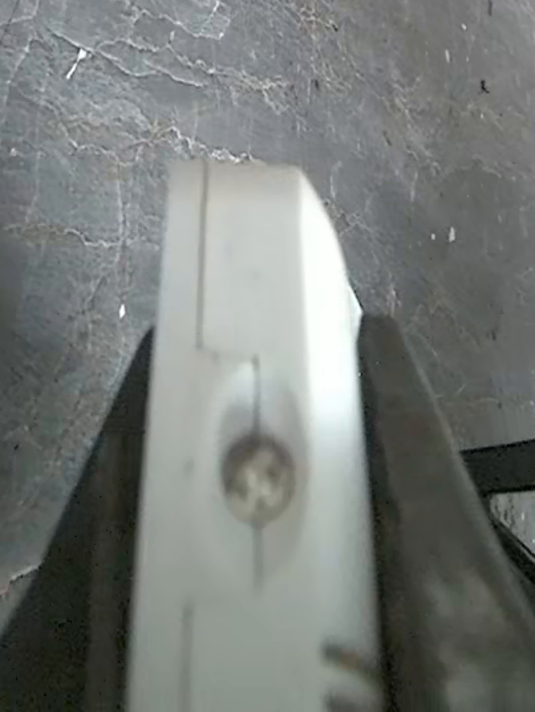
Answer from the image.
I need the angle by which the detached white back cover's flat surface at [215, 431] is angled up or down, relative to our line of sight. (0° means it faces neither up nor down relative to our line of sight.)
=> up by 16 degrees
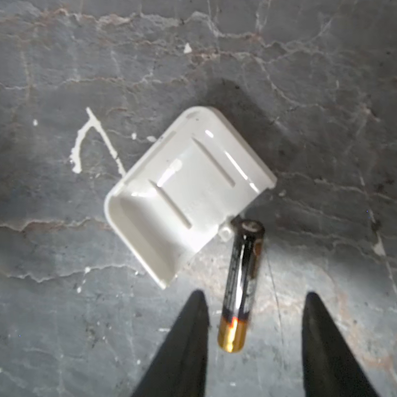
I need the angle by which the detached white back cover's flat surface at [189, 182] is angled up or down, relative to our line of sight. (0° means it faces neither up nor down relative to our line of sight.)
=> down by 32 degrees
